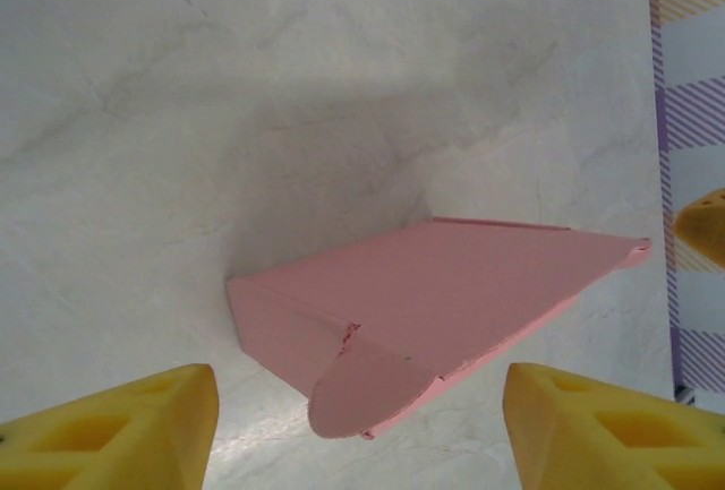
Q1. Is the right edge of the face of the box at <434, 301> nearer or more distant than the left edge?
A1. nearer

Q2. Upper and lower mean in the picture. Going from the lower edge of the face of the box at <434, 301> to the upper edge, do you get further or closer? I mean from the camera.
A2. further

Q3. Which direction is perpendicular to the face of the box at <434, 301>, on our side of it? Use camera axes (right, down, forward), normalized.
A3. (-0.12, -0.96, -0.25)

